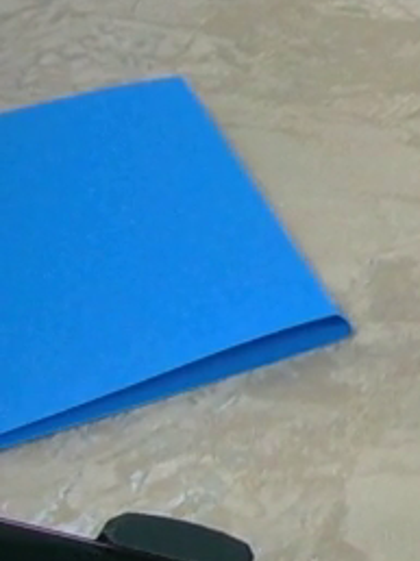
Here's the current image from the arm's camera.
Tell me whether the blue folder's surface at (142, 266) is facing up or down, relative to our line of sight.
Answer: Up
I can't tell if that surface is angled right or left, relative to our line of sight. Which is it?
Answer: Left
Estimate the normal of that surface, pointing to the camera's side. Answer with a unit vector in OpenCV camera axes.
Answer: [-0.23, -0.59, -0.77]
